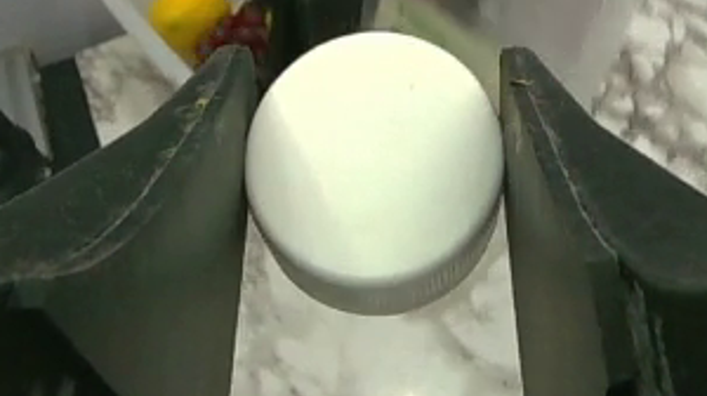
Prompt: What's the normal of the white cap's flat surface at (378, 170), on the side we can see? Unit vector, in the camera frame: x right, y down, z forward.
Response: [-0.06, -0.29, -0.96]

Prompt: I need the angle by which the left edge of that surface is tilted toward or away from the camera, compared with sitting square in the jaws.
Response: 1 degree toward

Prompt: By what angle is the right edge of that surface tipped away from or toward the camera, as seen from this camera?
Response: 2 degrees toward

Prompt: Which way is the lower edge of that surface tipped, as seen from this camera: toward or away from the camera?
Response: toward

